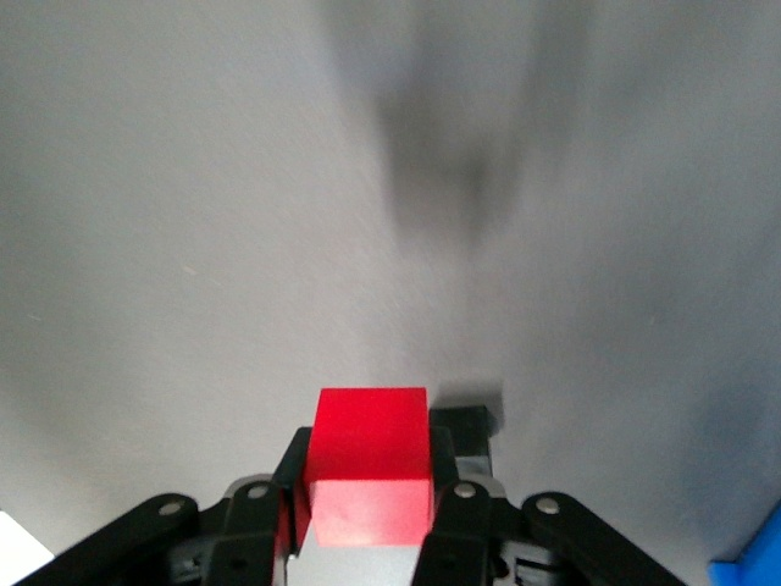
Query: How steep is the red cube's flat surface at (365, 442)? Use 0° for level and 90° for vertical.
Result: 87°.
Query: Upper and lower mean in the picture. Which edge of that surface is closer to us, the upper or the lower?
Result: Lower.
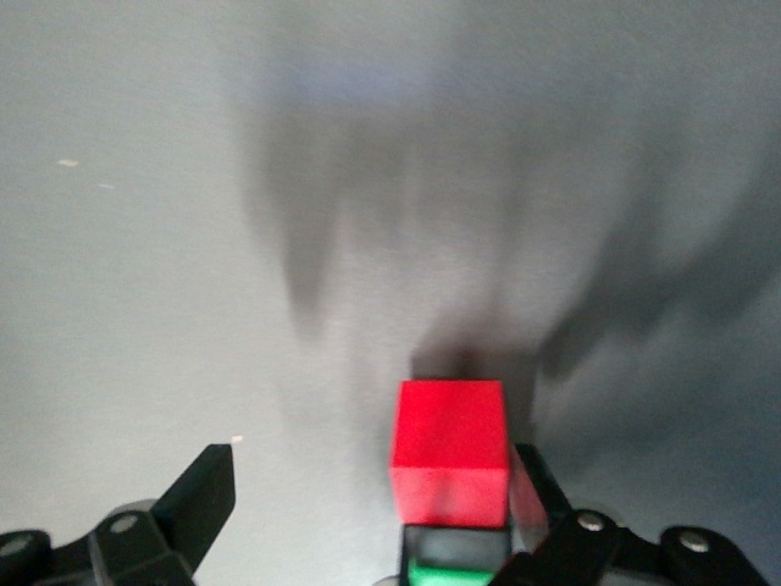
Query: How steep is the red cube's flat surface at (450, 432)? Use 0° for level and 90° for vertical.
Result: 84°.
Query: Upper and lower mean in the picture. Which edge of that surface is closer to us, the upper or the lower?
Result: Lower.
